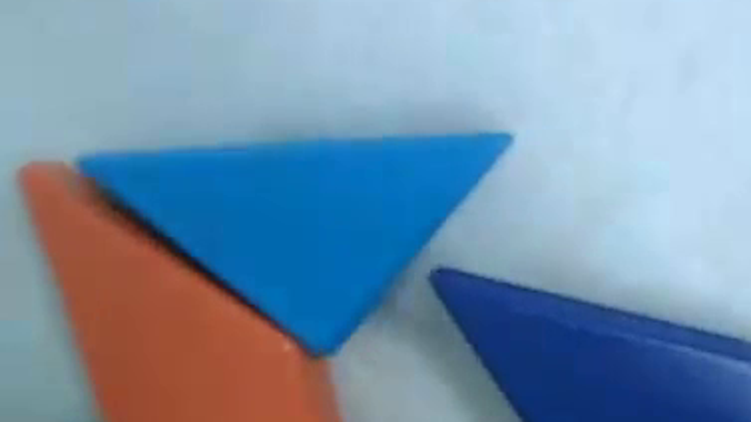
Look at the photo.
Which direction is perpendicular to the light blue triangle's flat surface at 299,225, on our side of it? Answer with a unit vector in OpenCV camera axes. (-0.25, 0.13, -0.96)
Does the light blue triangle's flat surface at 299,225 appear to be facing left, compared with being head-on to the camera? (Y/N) Y
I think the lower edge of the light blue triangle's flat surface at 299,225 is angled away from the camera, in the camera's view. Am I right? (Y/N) Y
